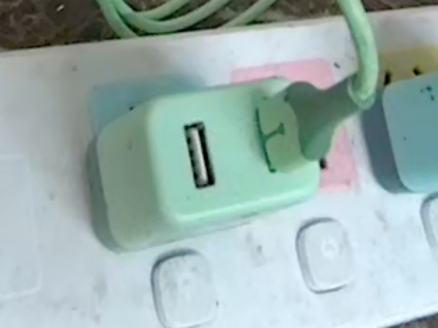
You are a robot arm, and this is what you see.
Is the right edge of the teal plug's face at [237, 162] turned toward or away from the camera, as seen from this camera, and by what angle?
Away by 24 deg.

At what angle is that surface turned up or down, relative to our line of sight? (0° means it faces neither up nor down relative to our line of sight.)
Up by 9 deg.

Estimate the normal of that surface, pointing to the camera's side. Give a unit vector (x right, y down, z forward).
x=0.38, y=-0.13, z=-0.91

